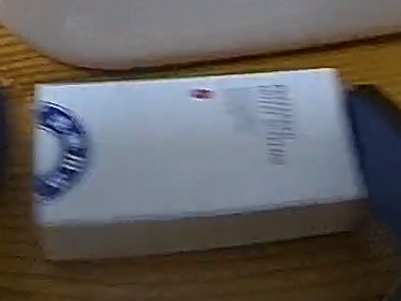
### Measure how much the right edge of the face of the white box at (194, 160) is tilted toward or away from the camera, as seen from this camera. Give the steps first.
Normal (right, down, forward): (0.02, -0.34, -0.94)
Result: away from the camera by 1°

